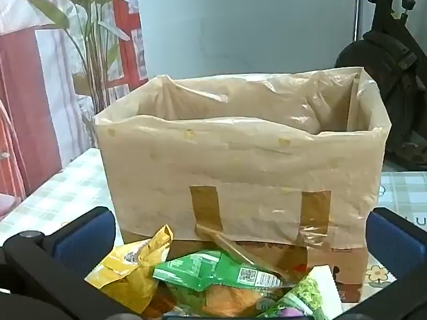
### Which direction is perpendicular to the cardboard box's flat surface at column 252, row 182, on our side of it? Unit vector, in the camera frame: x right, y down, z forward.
(-0.27, 0.46, -0.84)

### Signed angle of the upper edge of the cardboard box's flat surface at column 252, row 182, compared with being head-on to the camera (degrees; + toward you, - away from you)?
31

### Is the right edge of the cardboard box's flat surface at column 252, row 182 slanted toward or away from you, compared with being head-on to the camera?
Toward me

